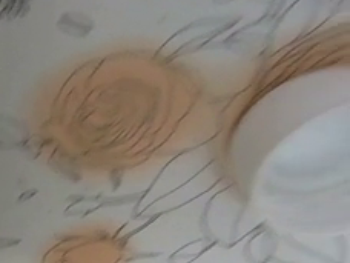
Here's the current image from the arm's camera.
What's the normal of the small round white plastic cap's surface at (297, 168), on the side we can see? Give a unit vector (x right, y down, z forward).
x=0.36, y=0.61, z=-0.71

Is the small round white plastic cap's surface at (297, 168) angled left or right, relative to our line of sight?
Right.

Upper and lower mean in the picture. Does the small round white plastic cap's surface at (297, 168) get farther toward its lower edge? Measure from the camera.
Yes.

